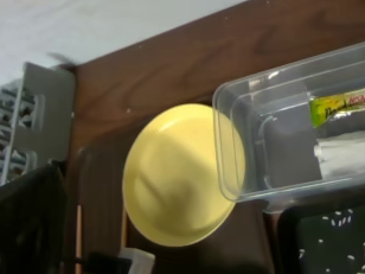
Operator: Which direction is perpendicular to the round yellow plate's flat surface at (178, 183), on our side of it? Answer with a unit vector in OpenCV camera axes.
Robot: [-0.52, -0.25, -0.82]
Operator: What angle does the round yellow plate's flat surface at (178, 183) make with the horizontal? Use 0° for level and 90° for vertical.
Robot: 1°.
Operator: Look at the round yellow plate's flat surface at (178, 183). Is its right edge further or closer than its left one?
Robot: Closer.
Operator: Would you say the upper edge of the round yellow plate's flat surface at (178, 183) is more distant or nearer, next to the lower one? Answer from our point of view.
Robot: More distant.
